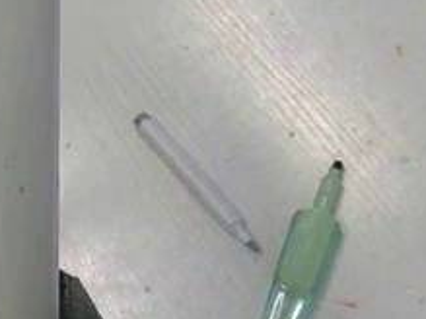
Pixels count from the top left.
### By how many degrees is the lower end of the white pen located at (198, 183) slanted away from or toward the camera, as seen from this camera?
16° toward

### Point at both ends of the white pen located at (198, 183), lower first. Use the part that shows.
(260, 252) and (137, 115)

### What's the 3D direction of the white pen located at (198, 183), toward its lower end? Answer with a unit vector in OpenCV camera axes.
x=0.64, y=0.71, z=-0.29

